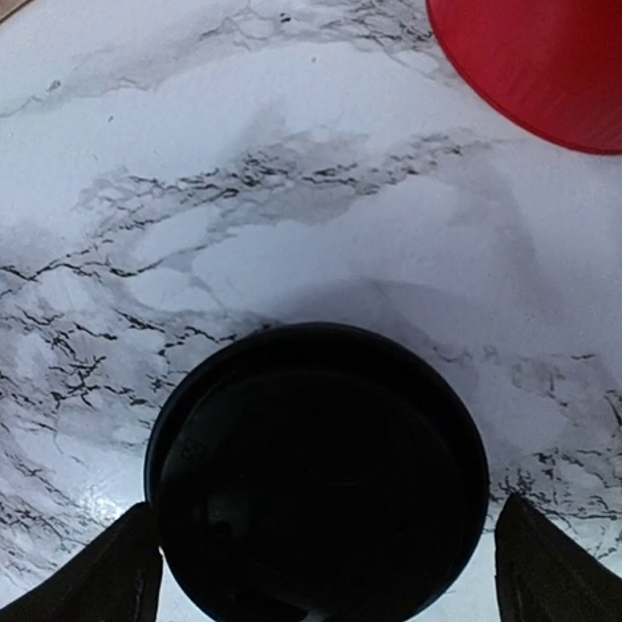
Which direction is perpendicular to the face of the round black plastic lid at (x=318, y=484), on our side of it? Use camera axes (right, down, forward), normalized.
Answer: x=-0.05, y=-0.04, z=-1.00
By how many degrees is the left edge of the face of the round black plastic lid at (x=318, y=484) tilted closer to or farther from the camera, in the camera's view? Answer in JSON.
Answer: {"direction": "farther", "degrees": 2}
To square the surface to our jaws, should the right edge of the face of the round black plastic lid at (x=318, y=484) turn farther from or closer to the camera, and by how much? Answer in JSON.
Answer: {"turn": "farther", "degrees": 1}
